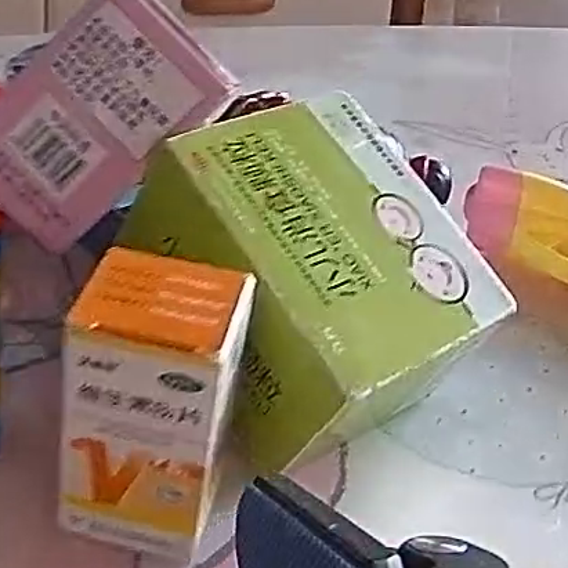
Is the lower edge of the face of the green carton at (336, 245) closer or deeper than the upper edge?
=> closer
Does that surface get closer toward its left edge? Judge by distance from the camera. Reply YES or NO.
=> YES
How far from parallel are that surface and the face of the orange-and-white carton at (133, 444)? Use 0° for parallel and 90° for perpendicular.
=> 67 deg
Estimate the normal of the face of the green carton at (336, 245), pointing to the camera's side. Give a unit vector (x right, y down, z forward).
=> x=0.35, y=-0.50, z=-0.79
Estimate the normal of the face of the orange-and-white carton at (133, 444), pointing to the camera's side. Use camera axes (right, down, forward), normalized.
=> x=-0.12, y=0.49, z=-0.86
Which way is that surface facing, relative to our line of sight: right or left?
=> left
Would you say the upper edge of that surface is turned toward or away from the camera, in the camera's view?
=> toward the camera
